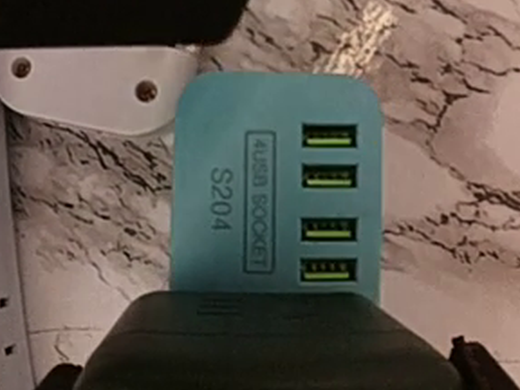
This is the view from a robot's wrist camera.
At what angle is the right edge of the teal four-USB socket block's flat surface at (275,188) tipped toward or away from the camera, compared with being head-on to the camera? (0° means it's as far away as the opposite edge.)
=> 2° away from the camera
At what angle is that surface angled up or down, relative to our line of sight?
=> 3° up
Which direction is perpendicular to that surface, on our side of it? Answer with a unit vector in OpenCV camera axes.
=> [0.01, -0.04, -1.00]
